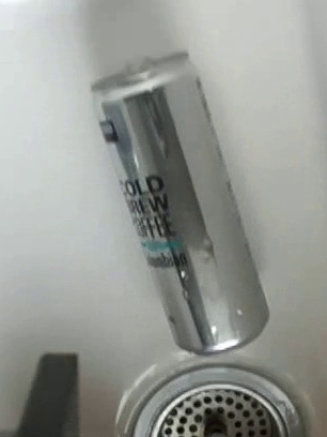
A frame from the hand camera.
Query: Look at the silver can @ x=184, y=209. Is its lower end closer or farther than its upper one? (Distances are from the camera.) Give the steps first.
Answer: Ends: lower x=224, y=352; upper x=144, y=61
Axis, upper to lower (right, down, forward): x=0.27, y=0.93, z=0.25
Result: Farther
